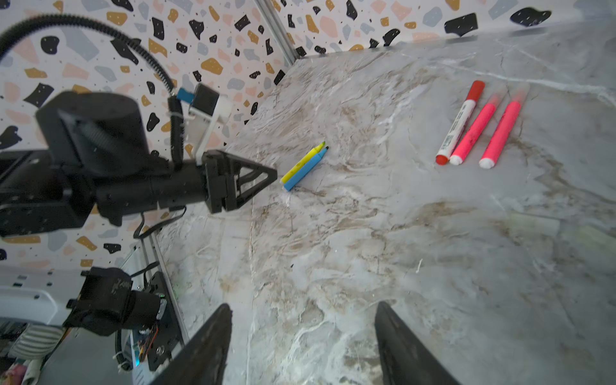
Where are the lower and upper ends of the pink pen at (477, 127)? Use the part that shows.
(453, 164) and (505, 84)
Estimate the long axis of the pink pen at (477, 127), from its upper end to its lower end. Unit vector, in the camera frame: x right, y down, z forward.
(-0.63, 0.75, -0.20)
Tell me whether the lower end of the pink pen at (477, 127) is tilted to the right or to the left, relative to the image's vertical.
To the left
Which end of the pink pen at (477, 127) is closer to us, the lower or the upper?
The lower end
